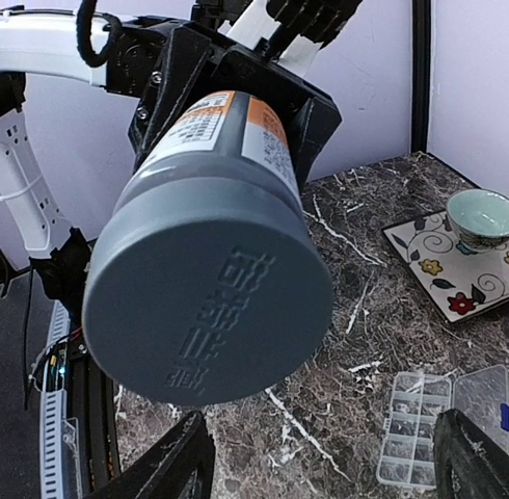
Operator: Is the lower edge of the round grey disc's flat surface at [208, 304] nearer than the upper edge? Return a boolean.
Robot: false
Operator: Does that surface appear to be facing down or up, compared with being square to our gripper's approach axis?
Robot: down
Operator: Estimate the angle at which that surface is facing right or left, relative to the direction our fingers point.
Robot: right by 20°
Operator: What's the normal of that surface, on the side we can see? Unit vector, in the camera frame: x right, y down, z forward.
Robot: x=0.18, y=0.52, z=-0.84
